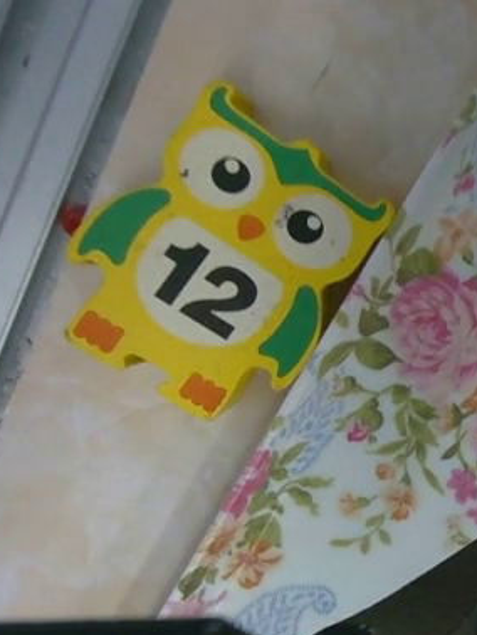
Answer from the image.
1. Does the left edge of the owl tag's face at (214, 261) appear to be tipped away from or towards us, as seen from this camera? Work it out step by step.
Normal (right, down, forward): (-0.23, 0.04, -0.97)
Result: Away from us.
